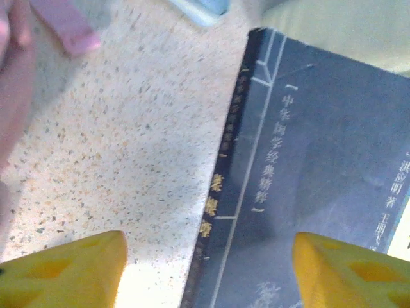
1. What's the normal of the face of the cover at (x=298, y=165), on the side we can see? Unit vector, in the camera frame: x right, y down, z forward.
[0.27, 0.20, -0.94]
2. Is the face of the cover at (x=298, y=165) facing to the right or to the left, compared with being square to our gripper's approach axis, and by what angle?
17° right
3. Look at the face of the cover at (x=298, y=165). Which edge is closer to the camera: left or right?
left
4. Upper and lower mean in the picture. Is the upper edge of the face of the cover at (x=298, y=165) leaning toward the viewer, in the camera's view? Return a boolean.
true
